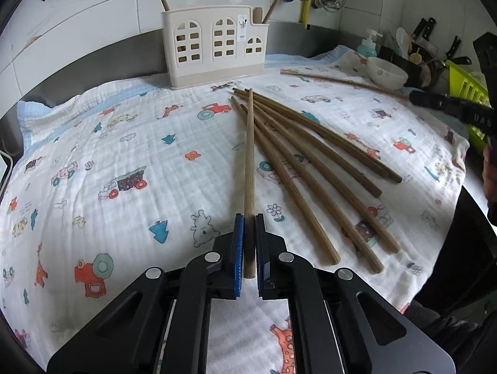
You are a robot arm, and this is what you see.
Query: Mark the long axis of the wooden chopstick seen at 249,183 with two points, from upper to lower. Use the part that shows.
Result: 250,89 and 248,278
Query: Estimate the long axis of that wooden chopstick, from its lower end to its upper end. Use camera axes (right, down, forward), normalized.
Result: (0.01, -0.79, 0.61)
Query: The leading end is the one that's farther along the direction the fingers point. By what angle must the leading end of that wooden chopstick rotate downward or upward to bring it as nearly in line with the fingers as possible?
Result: Turn it 32° downward.
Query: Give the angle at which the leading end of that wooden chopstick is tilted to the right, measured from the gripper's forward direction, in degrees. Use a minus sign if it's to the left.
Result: 1
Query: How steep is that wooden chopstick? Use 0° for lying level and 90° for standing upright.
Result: 1°.
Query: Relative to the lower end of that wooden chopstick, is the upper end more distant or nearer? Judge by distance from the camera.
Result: More distant.
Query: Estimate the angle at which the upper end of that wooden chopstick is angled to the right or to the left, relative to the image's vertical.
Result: 0°.
